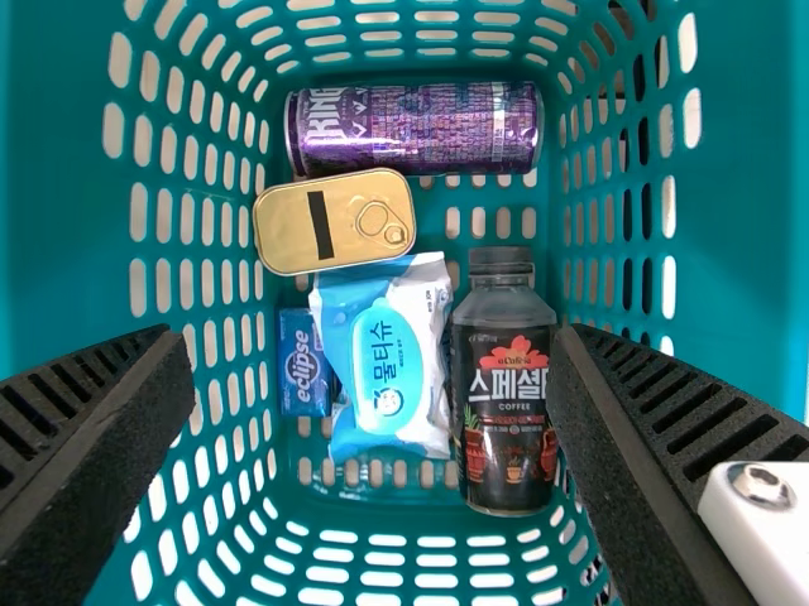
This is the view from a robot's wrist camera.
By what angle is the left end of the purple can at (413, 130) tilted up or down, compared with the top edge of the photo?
up by 1°
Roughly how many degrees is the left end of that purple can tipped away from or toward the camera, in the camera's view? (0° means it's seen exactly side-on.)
away from the camera by 1°
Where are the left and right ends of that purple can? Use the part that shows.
(285, 129) and (542, 132)
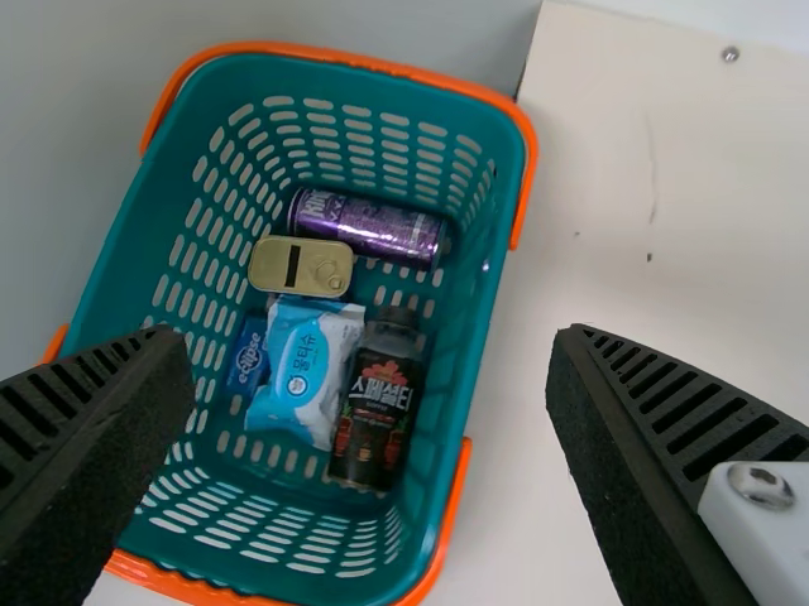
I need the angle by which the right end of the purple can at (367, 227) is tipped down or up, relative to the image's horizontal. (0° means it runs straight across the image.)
down by 16°
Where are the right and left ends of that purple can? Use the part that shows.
(441, 248) and (291, 206)
